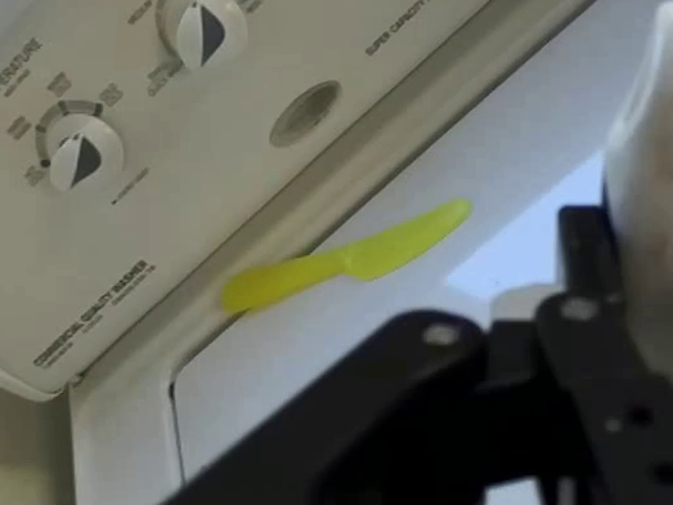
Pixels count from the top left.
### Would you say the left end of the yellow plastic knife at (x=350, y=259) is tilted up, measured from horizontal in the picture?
no

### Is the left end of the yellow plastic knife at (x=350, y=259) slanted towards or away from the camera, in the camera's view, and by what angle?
away by 42°

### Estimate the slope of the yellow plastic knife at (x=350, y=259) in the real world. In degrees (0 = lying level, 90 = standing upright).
1°

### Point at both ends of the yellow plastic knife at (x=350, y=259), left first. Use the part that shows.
(x=219, y=300) and (x=475, y=219)

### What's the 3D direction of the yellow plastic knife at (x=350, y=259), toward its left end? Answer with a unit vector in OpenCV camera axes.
x=-0.71, y=0.23, z=0.67

